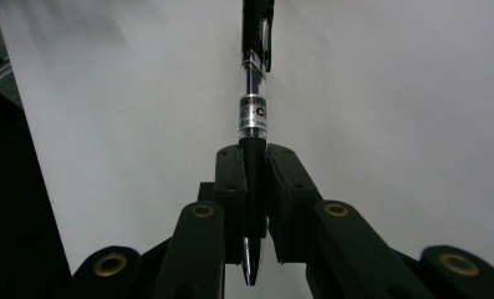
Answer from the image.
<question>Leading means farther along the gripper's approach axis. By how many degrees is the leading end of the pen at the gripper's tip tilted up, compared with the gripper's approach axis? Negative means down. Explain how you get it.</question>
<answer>Ends: upper (255, 0); lower (255, 285)
Axis, lower to upper (right, down, forward): [0.01, -0.97, 0.25]
Fingers: [-0.06, -0.31, 0.95]
Result: 58</answer>
